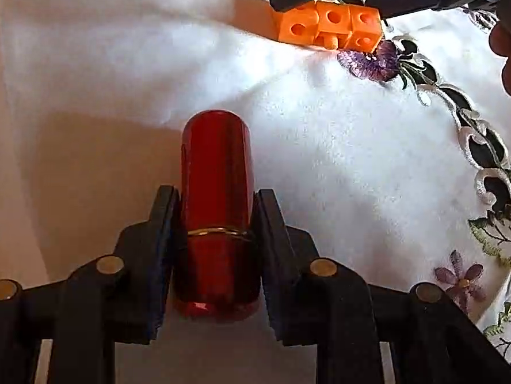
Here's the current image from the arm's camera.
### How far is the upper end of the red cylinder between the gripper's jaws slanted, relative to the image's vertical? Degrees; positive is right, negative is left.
1

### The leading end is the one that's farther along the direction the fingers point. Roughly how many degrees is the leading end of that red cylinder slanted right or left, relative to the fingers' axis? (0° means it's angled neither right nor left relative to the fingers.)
Right by 1°

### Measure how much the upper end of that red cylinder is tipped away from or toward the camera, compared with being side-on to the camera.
Away by 29°

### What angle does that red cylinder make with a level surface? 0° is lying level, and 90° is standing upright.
4°

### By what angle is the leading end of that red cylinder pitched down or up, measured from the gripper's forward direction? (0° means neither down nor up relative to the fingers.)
Up by 31°

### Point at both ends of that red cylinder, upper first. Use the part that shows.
(217, 110) and (214, 320)

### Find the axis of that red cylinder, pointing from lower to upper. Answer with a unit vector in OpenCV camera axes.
(-0.06, -0.86, 0.50)

